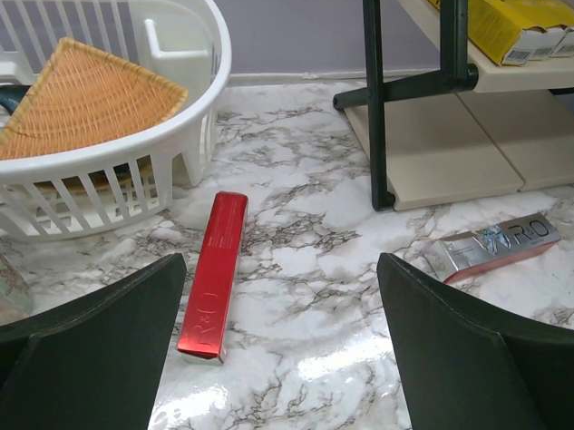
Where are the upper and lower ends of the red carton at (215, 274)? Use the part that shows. (233, 192) and (195, 362)
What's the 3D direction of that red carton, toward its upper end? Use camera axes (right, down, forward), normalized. x=0.10, y=-0.83, z=0.54
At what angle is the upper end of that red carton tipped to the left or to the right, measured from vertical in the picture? Right by 12°.
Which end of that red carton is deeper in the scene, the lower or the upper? Upper.
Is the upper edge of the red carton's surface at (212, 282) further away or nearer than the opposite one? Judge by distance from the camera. Further away.
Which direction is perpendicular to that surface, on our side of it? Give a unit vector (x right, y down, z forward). x=0.13, y=-0.53, z=-0.84
